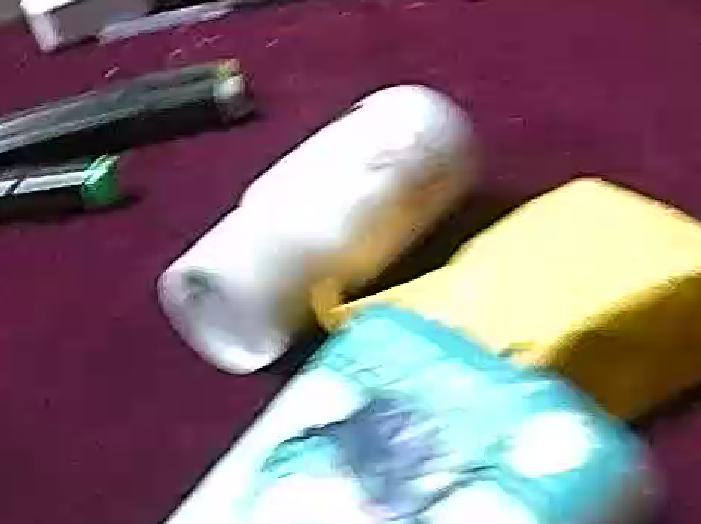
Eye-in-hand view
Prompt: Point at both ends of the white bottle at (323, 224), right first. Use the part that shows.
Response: (463, 110) and (187, 345)

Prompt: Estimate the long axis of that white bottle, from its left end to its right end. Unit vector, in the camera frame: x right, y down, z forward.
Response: x=0.69, y=-0.62, z=0.37

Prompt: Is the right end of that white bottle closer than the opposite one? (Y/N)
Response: N

